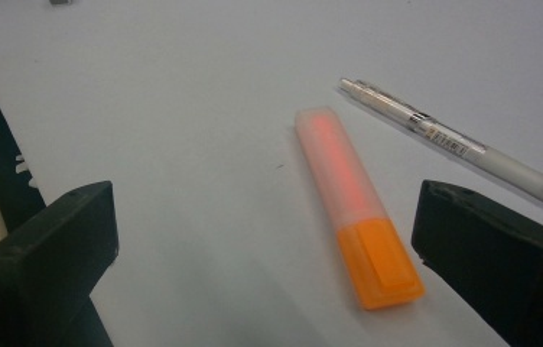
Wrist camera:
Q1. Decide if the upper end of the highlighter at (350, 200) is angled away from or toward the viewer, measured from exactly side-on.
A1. Away from the viewer.

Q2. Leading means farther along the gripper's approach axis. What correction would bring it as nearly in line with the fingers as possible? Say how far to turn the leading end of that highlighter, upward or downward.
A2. Turn it 35° downward.

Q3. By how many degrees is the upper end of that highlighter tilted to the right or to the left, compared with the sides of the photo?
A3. 23° to the left.

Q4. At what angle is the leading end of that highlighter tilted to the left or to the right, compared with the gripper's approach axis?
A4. 10° to the left.

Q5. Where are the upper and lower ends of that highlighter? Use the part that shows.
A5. (310, 108) and (395, 306)

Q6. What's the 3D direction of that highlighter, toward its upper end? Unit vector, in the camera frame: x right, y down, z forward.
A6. (-0.21, -0.79, 0.57)

